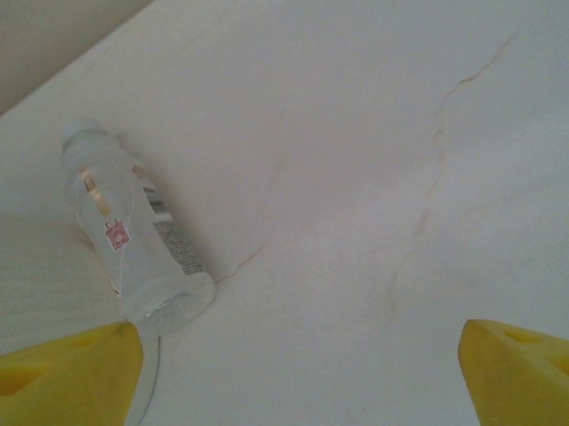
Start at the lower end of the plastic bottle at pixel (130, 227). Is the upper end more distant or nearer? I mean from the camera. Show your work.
Ends: upper (75, 121); lower (182, 325)
Axis, lower to upper (right, down, forward): (-0.56, -0.74, 0.36)
Result: More distant.
